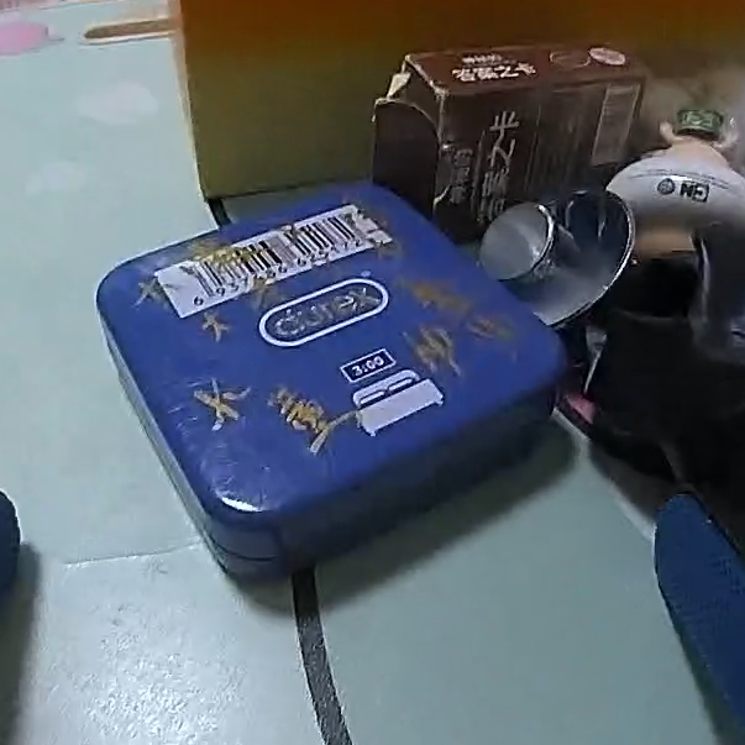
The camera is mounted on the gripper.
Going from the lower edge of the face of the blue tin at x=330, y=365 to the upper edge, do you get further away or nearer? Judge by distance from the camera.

further away

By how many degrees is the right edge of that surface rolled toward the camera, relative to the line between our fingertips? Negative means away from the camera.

3

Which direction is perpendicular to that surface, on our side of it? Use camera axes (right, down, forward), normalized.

(0.01, -0.63, -0.78)

